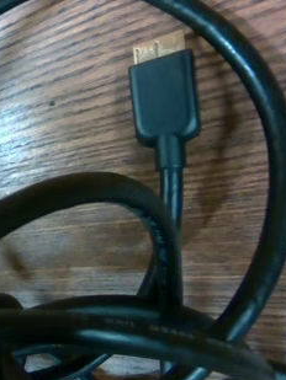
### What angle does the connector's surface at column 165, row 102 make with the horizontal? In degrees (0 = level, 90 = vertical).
6 deg

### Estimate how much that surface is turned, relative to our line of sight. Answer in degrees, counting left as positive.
7

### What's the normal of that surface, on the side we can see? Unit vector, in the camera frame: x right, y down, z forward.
[-0.15, 0.09, -0.98]

